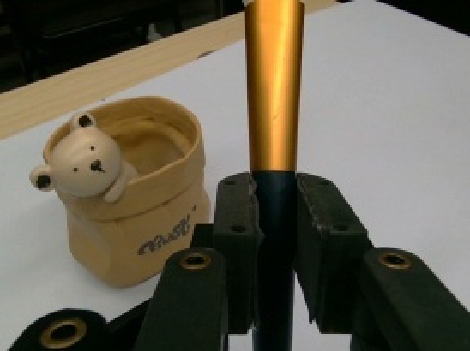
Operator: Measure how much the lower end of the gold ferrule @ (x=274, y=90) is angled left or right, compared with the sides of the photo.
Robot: 0°
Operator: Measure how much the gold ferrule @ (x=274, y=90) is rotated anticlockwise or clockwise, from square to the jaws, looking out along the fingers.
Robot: 0°
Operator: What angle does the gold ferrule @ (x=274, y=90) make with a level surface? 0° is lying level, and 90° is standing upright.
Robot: 45°
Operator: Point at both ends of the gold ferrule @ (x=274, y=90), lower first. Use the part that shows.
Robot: (x=273, y=170) and (x=274, y=0)
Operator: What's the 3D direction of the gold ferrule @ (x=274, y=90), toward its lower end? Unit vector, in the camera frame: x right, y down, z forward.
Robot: x=0.00, y=1.00, z=0.01
